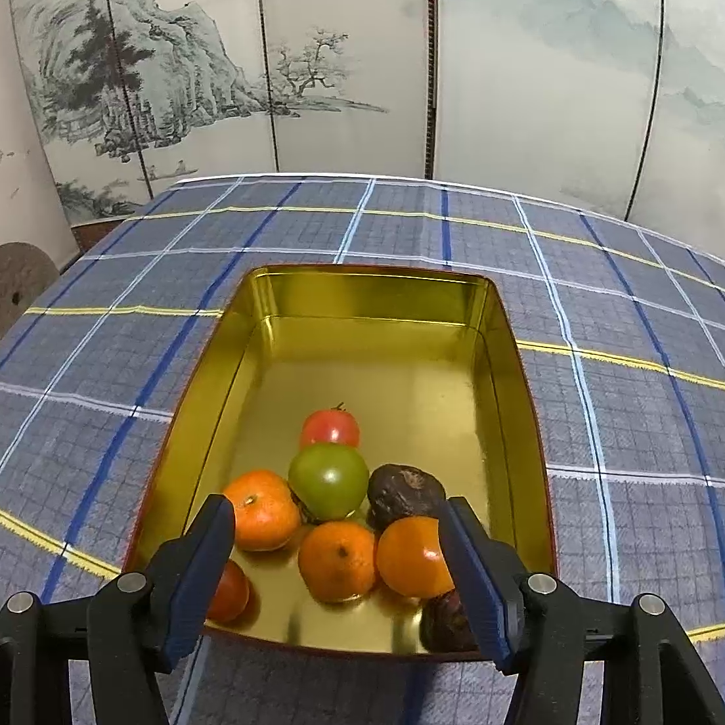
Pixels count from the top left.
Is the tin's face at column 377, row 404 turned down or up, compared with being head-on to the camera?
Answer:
Up
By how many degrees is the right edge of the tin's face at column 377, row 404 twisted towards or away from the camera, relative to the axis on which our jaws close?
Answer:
3 degrees towards
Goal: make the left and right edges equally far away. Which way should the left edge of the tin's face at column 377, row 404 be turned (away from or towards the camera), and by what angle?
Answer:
Turn it 3 degrees away from the camera
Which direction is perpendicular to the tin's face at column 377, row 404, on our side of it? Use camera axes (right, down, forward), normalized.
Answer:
(0.01, -0.70, -0.71)
